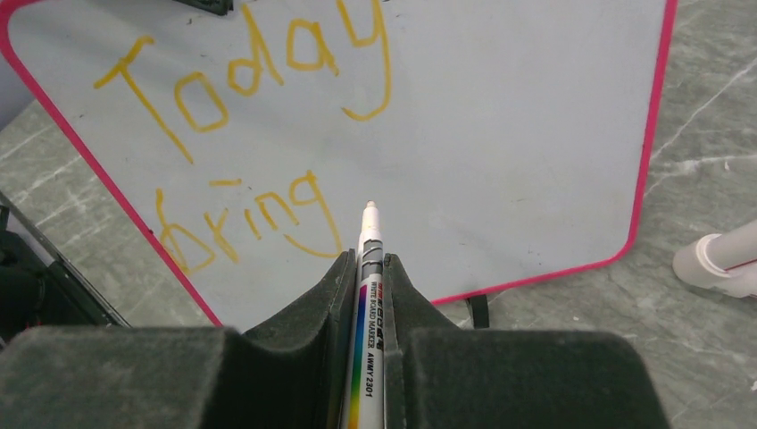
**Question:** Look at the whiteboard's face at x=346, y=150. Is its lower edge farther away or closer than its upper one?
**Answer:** Farther away.

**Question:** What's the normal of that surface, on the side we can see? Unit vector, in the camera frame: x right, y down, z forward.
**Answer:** x=0.05, y=0.56, z=-0.83

